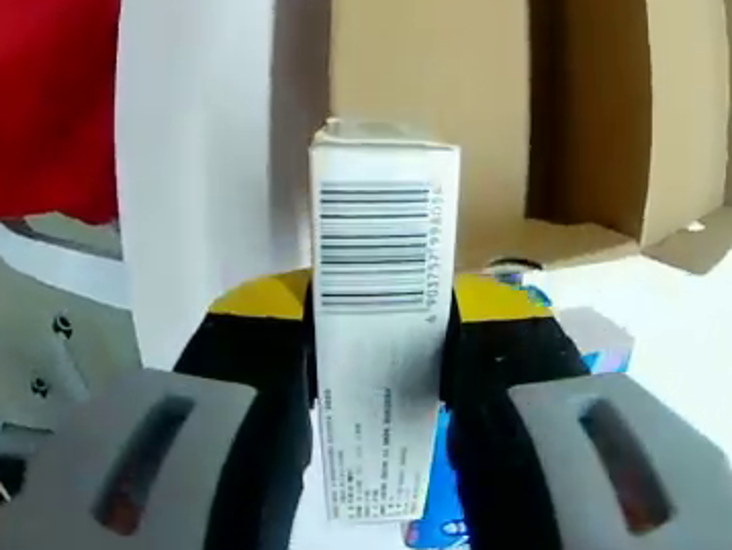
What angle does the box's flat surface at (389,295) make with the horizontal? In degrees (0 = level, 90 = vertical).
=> 1 deg
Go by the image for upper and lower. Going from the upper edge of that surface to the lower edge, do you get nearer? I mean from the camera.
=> no
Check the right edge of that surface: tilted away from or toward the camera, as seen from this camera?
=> away from the camera
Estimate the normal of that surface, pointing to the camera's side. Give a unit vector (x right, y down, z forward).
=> x=0.08, y=0.37, z=-0.93
